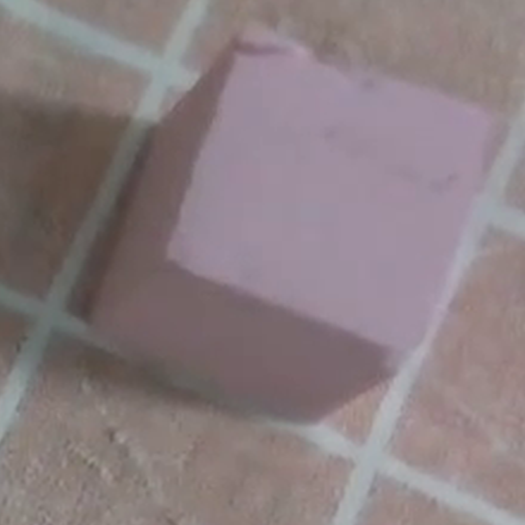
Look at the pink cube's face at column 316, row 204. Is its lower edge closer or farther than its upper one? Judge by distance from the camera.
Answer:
Closer
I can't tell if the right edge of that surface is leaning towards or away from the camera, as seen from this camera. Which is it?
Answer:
Away from the camera
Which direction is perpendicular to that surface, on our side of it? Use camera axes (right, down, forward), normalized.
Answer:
(0.35, -0.32, -0.88)
